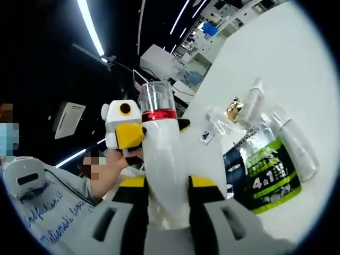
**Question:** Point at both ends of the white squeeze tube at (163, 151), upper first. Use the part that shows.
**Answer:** (154, 81) and (174, 218)

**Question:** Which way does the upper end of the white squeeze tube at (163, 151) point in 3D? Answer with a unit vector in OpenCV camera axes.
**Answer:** [-0.14, -0.96, 0.24]

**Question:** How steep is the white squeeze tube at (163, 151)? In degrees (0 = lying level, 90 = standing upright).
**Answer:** 34 degrees

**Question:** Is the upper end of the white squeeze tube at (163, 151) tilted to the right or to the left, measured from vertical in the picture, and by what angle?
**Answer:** to the left by 8 degrees

